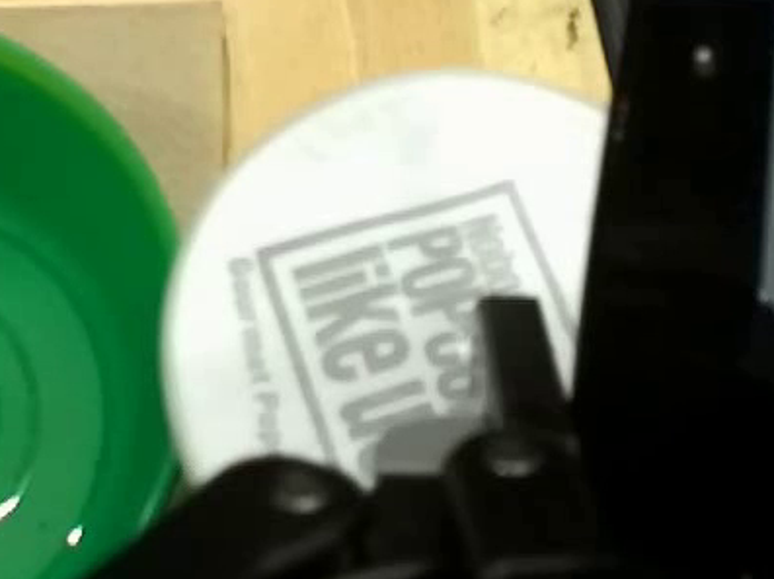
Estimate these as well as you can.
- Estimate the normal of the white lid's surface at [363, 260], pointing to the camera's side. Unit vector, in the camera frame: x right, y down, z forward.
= (0.12, -0.32, -0.94)
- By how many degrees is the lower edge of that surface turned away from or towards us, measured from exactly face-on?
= 20 degrees towards.
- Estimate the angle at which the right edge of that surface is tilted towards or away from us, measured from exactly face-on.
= 6 degrees away.
